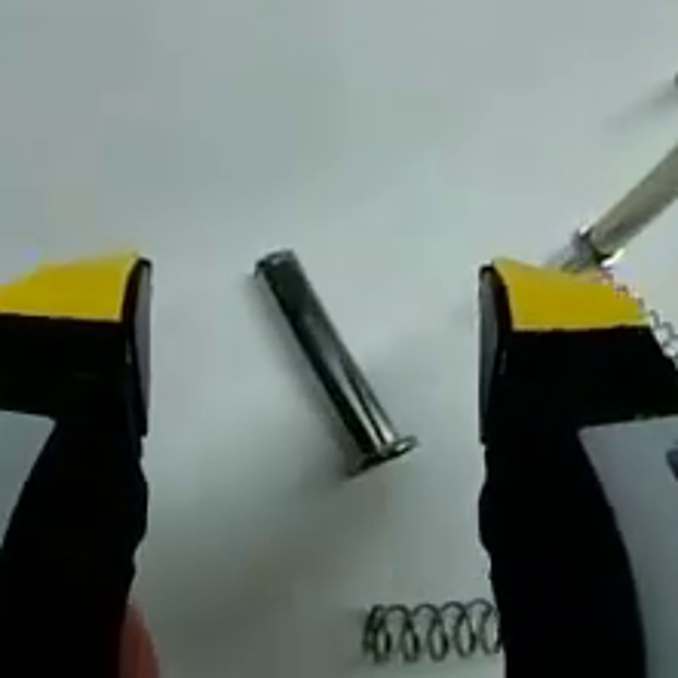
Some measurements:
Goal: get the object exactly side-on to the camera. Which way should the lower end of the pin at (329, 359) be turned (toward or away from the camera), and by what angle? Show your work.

Ends: lower (392, 461); upper (270, 254)
Axis, upper to lower (right, down, forward): [0.48, 0.87, -0.10]
Result: Turn it away from the camera by 4 degrees

